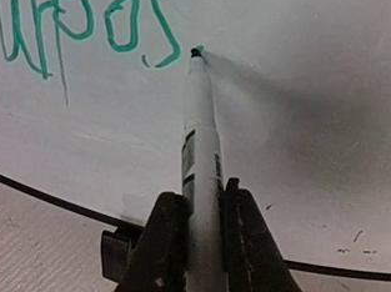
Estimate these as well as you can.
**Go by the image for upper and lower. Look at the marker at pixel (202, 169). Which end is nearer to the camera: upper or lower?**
Lower.

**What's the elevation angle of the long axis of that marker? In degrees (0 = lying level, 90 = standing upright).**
25°.

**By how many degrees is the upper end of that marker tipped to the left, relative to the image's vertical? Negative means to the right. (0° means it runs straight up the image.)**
3

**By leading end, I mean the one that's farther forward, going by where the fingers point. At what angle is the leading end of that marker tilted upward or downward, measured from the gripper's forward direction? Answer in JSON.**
{"direction": "up", "degrees": 2}

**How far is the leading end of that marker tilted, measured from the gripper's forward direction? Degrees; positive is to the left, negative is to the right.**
2

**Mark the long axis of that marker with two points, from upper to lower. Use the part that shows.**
(195, 48) and (208, 291)

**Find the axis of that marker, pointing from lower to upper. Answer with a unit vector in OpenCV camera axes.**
x=-0.03, y=-0.75, z=0.66

